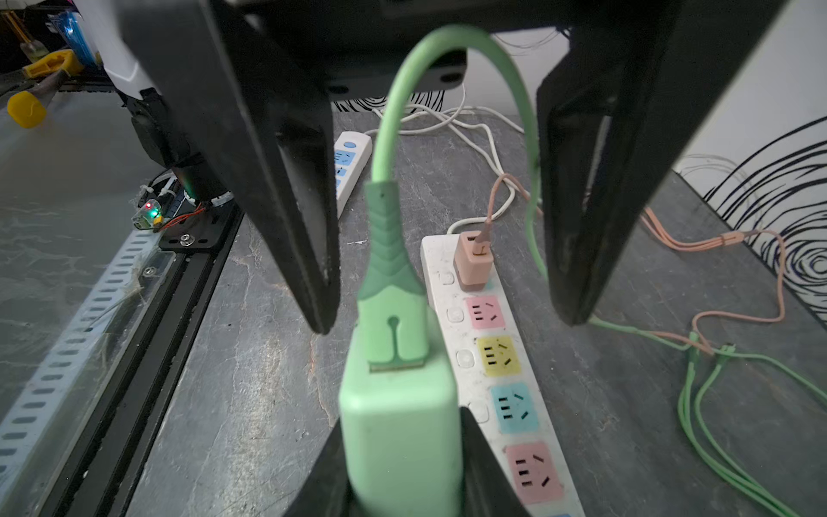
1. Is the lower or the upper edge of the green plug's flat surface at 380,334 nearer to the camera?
the upper edge
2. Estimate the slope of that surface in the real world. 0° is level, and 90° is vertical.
52°
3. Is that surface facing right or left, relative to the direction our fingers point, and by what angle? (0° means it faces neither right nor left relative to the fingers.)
1° right
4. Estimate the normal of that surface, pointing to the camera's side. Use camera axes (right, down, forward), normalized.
(0.07, 0.23, -0.97)
